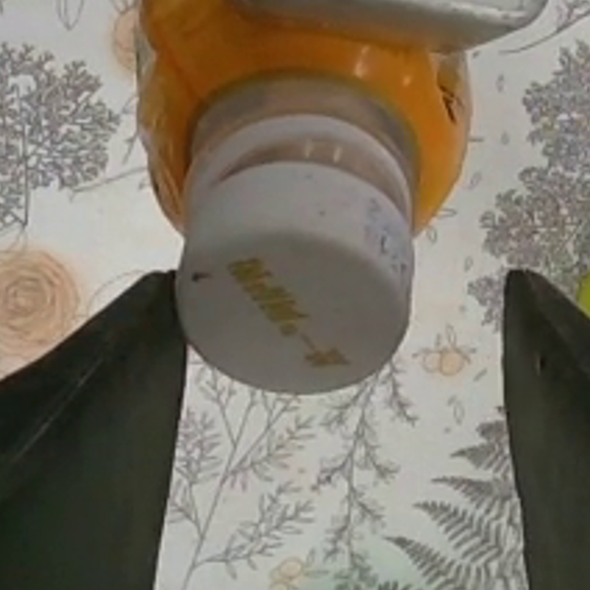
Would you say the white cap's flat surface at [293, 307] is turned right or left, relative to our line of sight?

left

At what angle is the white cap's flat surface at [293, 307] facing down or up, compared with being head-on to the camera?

down by 44 degrees

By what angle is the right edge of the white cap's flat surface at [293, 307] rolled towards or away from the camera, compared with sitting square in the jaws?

towards by 3 degrees

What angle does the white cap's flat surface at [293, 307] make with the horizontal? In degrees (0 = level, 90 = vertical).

27 degrees

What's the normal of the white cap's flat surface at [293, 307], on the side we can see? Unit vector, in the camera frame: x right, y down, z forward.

(-0.10, 0.68, -0.73)

